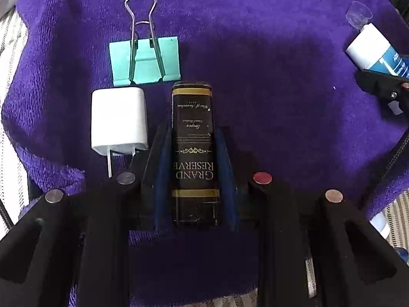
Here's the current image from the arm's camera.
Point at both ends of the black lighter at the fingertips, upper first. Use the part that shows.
<190, 82> and <195, 226>
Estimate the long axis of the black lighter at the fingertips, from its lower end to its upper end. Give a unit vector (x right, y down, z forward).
[-0.05, -0.95, 0.32]
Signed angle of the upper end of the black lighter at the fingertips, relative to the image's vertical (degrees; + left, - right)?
2
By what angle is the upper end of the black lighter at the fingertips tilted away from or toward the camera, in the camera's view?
20° away
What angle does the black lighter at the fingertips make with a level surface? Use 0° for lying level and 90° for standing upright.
6°
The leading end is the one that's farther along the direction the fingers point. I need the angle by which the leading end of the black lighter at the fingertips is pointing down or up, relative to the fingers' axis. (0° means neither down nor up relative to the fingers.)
37° up
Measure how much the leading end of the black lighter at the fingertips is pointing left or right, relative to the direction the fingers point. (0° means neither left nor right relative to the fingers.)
2° left
